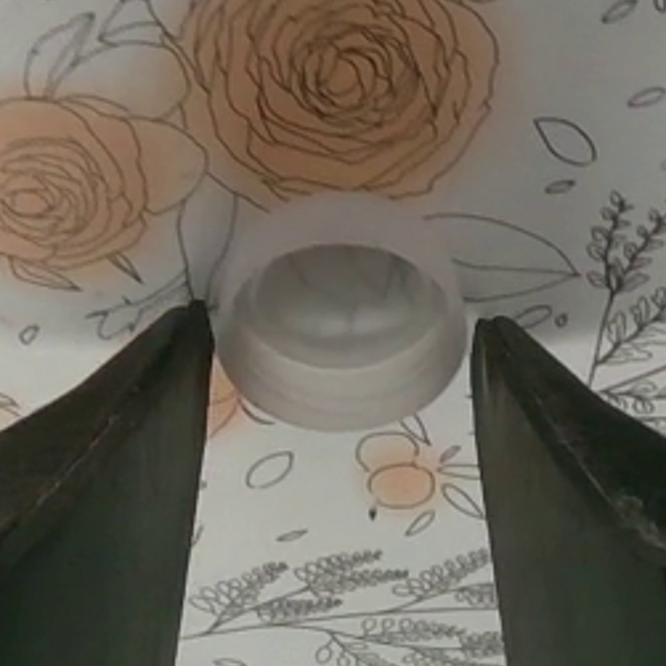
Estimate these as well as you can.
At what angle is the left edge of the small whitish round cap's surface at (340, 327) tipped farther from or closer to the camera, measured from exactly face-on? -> Closer to the camera by 1 deg.
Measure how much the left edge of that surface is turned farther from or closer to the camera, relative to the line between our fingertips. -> Closer to the camera by 2 deg.
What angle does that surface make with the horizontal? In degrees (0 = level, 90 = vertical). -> 20 deg.
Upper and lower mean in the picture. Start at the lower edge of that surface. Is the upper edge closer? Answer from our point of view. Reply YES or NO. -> YES
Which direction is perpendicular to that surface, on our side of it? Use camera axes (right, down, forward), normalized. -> (0.01, 0.31, -0.95)
